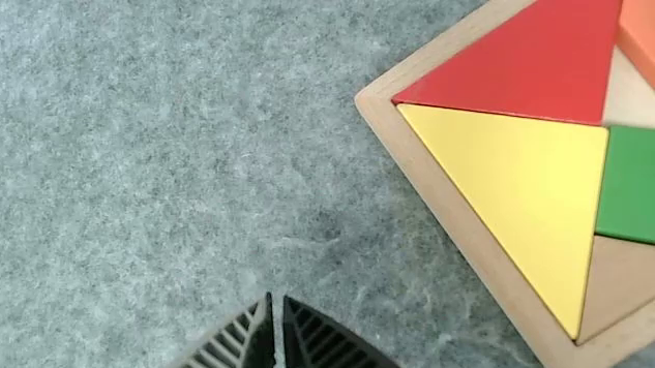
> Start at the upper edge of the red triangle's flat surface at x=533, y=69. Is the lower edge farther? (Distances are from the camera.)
nope
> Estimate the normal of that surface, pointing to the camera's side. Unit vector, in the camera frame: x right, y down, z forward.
(-0.20, -0.30, -0.93)
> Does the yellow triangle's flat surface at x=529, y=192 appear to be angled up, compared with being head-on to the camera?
yep
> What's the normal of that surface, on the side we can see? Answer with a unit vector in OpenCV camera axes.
(-0.21, -0.30, -0.93)
